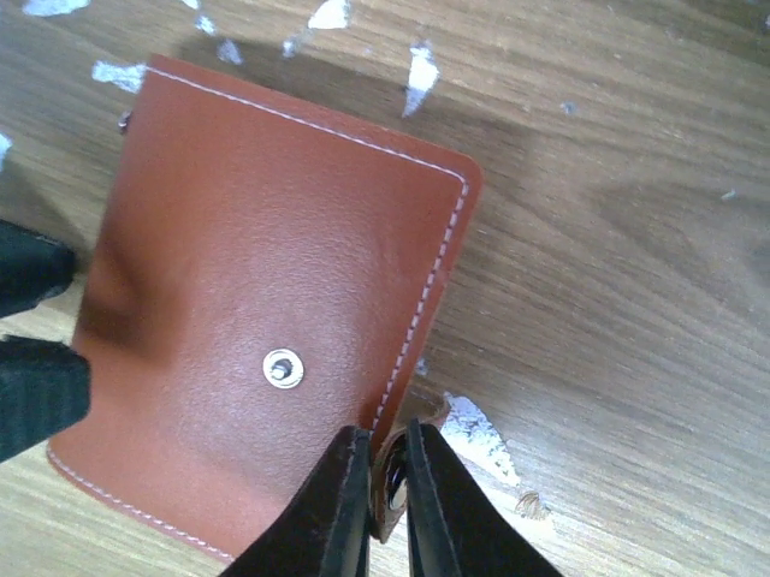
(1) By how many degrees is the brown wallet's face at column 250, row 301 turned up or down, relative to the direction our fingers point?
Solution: 18 degrees up
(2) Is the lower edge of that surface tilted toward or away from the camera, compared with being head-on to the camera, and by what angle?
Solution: 11 degrees away
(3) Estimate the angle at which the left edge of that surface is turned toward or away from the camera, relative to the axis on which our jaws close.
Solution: 12 degrees away
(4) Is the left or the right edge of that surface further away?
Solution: left
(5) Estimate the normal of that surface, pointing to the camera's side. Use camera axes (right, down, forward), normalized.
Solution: x=-0.22, y=0.14, z=-0.97
